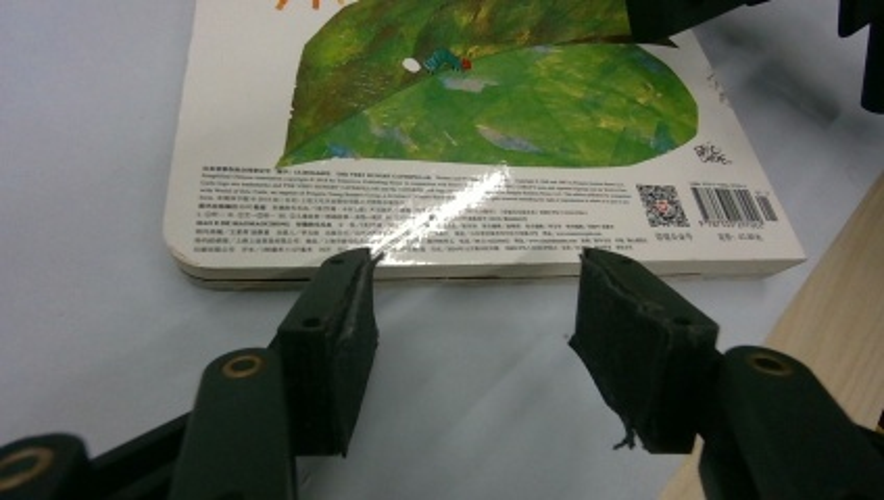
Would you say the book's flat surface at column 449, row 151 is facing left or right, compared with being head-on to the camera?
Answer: Right
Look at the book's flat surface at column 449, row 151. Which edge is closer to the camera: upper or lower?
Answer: Lower
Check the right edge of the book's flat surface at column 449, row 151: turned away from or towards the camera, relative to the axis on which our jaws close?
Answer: Away
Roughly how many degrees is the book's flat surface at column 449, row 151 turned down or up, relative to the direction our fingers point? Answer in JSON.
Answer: {"direction": "up", "degrees": 43}
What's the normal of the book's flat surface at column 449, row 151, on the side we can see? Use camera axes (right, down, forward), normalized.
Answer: [0.23, -0.42, -0.88]
